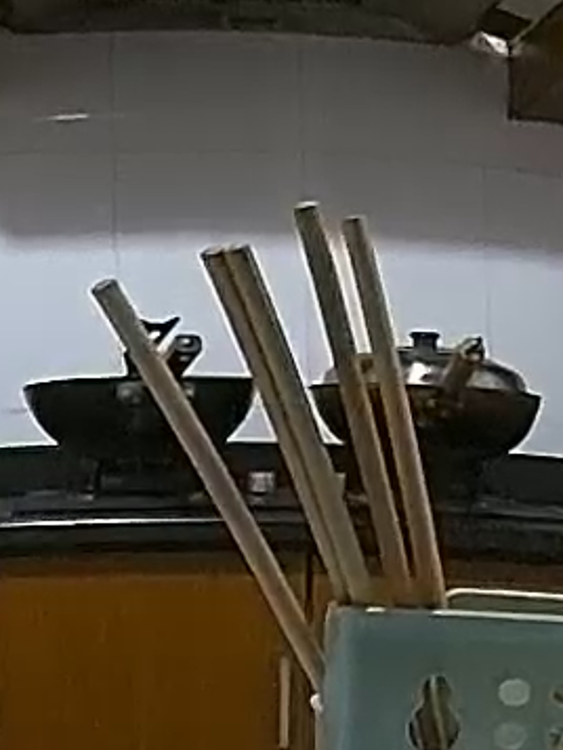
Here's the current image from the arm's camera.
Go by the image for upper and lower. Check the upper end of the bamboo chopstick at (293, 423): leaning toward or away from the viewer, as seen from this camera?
Toward.

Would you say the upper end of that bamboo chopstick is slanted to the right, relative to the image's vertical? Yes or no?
No.

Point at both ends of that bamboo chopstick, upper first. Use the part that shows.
(223, 245) and (358, 605)

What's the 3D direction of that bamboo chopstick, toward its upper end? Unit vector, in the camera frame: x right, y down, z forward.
(-0.32, -0.92, -0.22)

